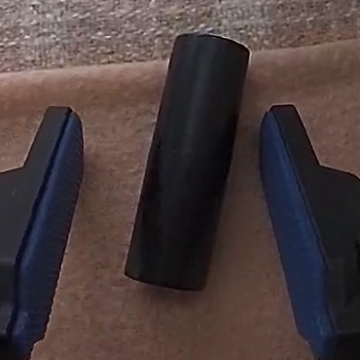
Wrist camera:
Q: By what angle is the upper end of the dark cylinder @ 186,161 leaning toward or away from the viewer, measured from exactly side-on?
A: away from the viewer by 5 deg
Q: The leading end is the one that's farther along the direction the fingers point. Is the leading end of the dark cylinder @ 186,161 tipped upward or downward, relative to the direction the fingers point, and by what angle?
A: upward by 52 deg
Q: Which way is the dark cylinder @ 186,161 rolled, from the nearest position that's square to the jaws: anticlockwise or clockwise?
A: clockwise
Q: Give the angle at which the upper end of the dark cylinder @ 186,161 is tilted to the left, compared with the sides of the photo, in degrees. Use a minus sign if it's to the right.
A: -11
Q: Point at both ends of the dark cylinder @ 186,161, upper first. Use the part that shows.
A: 211,34 and 161,286
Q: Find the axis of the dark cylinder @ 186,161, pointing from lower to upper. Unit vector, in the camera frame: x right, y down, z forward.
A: (0.19, -0.98, 0.05)
